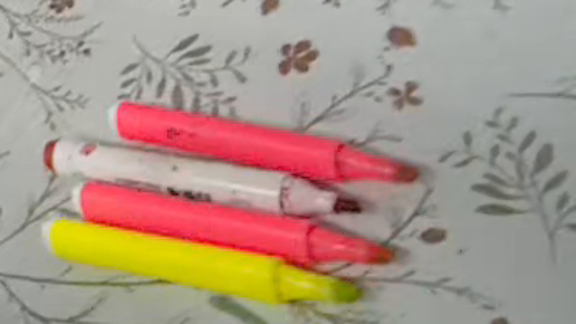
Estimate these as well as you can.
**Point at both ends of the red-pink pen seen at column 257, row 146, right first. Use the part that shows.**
column 418, row 178 and column 114, row 118

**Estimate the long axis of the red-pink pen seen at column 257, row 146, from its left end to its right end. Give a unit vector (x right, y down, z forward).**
x=0.90, y=0.14, z=-0.41

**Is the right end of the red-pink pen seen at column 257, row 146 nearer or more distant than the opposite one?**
Nearer.

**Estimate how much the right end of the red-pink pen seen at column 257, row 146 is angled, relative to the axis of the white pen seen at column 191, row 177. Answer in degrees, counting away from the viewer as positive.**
-3

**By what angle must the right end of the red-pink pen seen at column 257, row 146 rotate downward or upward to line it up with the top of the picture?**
Turn it 11° up.

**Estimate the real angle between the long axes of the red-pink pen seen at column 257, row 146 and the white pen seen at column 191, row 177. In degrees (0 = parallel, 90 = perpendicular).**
4°.

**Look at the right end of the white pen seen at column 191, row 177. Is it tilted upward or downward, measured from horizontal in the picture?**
Down.

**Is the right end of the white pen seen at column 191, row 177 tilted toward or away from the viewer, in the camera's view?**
Toward.

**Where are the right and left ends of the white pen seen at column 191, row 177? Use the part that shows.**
column 355, row 206 and column 44, row 151

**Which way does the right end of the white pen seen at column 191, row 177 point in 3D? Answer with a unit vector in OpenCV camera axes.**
x=0.93, y=0.09, z=-0.36

